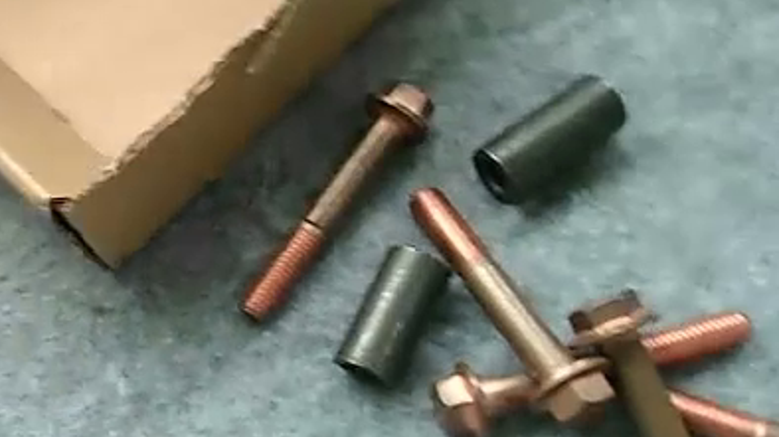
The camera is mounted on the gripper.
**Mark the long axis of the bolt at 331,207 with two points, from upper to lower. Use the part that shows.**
417,87 and 250,317

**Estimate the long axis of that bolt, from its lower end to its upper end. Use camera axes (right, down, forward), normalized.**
x=0.55, y=-0.79, z=0.25

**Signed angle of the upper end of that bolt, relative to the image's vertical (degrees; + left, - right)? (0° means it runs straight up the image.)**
-36

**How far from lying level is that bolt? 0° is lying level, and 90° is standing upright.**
5°

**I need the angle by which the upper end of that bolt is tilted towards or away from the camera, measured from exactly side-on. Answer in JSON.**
{"direction": "away", "degrees": 13}

